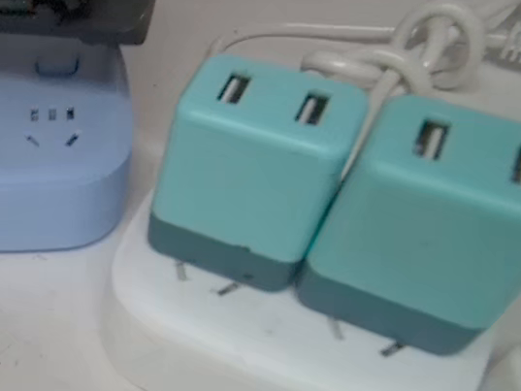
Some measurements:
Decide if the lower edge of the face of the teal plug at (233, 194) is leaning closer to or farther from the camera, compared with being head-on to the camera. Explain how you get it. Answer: Normal (right, down, forward): [-0.28, 0.57, -0.77]
Result: farther
